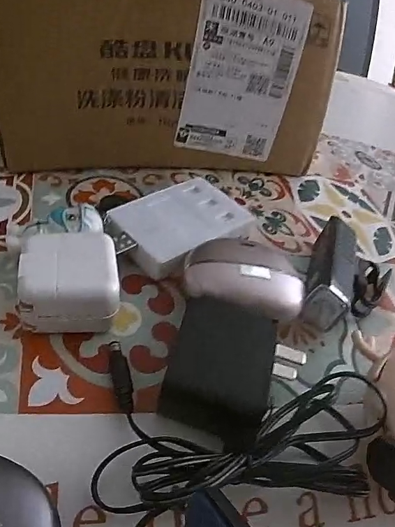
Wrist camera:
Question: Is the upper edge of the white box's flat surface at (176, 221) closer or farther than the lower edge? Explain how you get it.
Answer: Normal (right, down, forward): [0.19, -0.71, -0.68]
Result: Farther.

